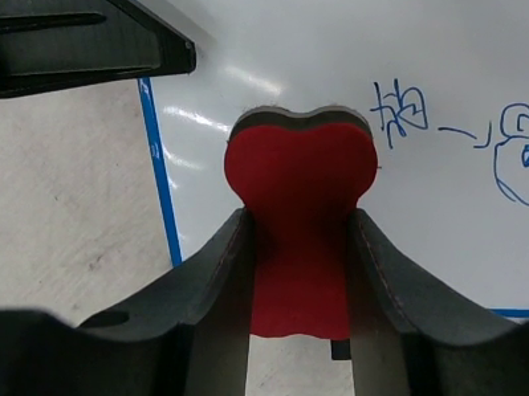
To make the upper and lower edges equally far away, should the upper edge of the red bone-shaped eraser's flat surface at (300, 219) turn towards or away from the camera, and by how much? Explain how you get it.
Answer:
Normal (right, down, forward): x=-0.04, y=0.53, z=-0.85
Result: turn it away from the camera by 34°
